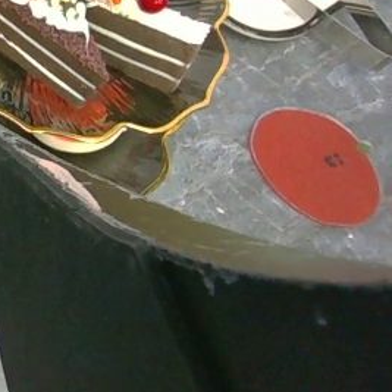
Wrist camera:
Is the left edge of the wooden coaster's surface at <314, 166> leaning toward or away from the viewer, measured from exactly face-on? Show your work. Normal (right, down, forward): x=0.46, y=-0.36, z=-0.81
Result: toward
